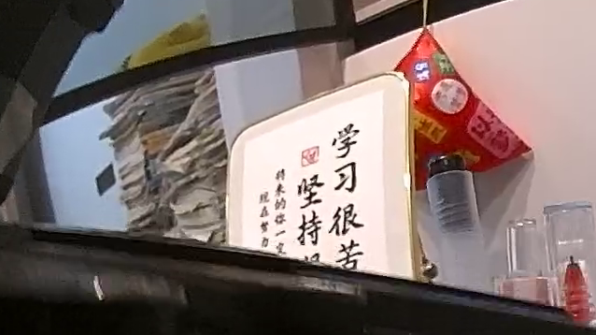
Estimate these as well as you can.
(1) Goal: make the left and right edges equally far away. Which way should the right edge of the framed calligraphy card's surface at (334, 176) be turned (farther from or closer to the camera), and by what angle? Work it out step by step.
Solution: Normal (right, down, forward): (-0.58, -0.28, -0.76)
Result: turn it 33° farther from the camera
